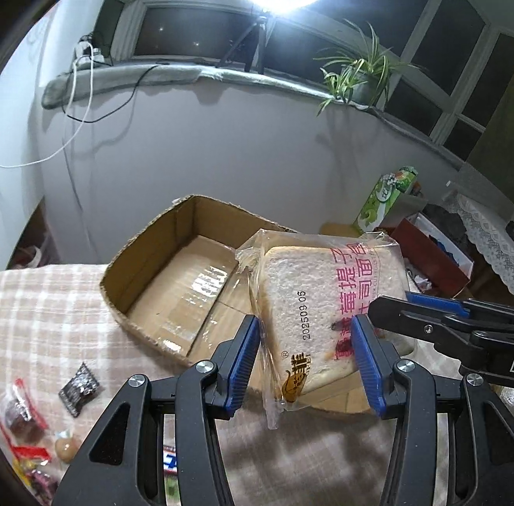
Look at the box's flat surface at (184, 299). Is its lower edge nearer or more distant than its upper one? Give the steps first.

Normal (right, down, forward): x=0.21, y=-0.69, z=-0.69
Result: Nearer

